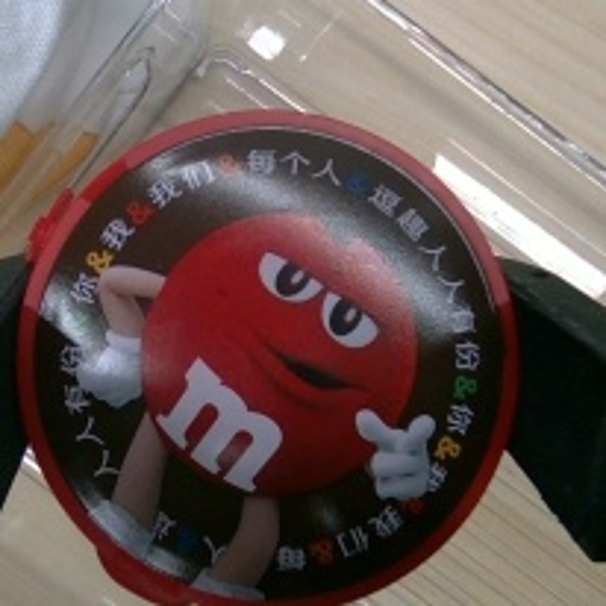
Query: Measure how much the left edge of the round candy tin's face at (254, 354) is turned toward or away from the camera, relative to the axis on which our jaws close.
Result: 4 degrees away.
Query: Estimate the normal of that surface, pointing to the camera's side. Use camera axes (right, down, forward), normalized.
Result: x=0.10, y=0.05, z=-0.99
